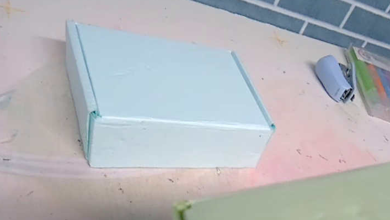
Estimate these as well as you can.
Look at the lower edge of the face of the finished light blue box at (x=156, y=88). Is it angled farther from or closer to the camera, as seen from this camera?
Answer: Closer to the camera
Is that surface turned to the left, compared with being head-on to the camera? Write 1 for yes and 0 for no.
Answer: 0
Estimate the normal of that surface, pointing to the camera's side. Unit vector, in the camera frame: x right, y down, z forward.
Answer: x=0.31, y=-0.77, z=-0.57
